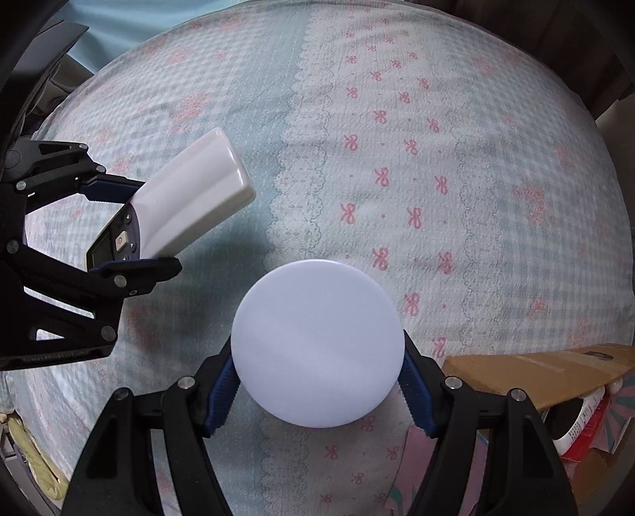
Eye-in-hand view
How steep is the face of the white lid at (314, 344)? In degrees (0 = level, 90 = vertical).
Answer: 2 degrees
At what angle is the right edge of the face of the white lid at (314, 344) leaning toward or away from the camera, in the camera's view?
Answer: 7 degrees toward
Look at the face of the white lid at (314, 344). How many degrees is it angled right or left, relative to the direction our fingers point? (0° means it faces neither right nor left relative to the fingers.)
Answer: 7 degrees left
